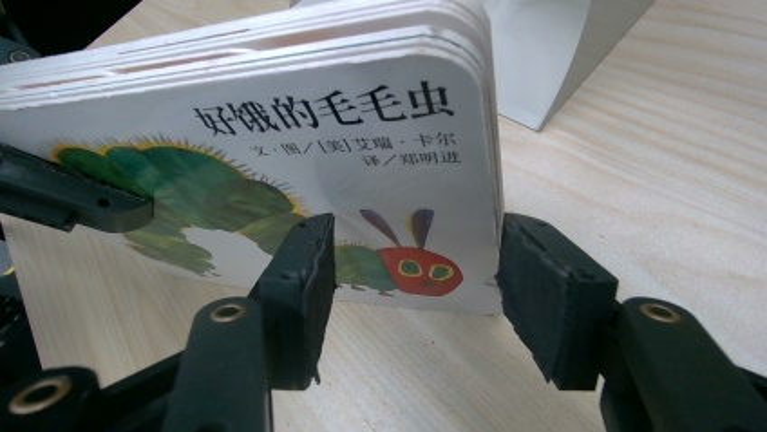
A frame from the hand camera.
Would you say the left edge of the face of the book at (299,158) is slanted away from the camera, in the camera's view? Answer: yes
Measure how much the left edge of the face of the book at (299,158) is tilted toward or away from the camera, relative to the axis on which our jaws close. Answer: 12 degrees away
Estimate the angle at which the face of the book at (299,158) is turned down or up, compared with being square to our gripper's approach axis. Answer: 38 degrees down
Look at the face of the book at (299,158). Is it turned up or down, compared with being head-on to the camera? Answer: down
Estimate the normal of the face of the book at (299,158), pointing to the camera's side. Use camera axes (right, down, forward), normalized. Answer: (-0.20, 0.81, -0.55)
